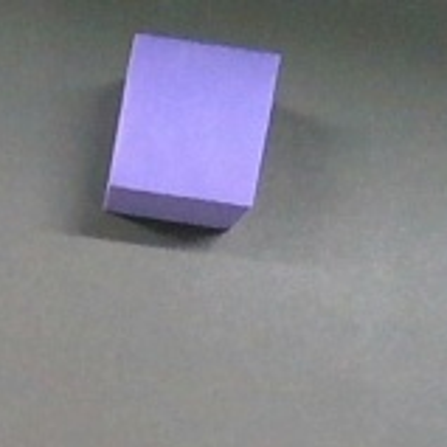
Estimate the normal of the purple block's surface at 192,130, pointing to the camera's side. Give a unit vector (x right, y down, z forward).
x=0.11, y=-0.19, z=-0.97
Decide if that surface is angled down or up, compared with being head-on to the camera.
Up
